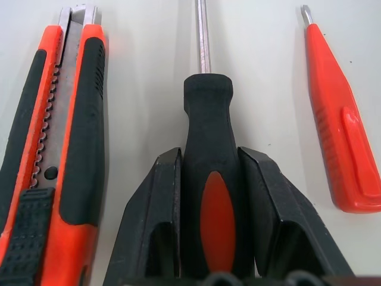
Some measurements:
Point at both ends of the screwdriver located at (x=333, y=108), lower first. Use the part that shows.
(x=361, y=212) and (x=304, y=4)
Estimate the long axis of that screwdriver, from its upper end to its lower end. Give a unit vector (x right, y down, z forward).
x=-0.05, y=0.89, z=-0.45
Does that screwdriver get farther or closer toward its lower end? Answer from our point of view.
closer
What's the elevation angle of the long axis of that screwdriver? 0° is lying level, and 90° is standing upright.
2 degrees
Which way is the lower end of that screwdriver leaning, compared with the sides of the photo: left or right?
right
